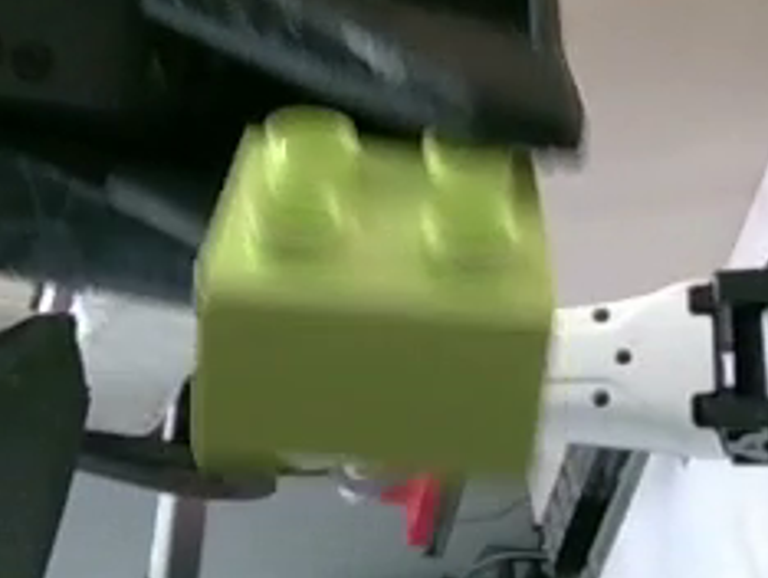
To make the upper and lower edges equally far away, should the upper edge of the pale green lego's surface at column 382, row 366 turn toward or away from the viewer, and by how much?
turn it away from the viewer by 31°
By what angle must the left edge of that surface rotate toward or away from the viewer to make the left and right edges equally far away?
turn it toward the viewer by 10°
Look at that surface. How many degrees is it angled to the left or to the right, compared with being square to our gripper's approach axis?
to the left by 4°
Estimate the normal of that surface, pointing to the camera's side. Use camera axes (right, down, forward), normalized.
[-0.15, 0.46, -0.88]
